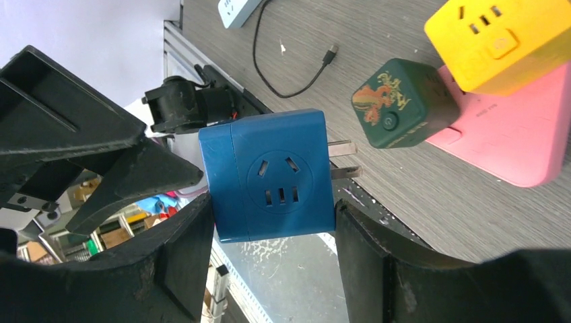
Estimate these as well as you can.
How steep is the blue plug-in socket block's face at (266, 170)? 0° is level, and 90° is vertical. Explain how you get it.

Normal (right, down, forward): [-0.02, 0.20, -0.98]
Up: [-0.74, 0.26, -0.62]
Result: 47 deg

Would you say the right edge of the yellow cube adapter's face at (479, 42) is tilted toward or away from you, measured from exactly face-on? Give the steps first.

Normal (right, down, forward): [-0.82, 0.10, -0.57]
Result: toward

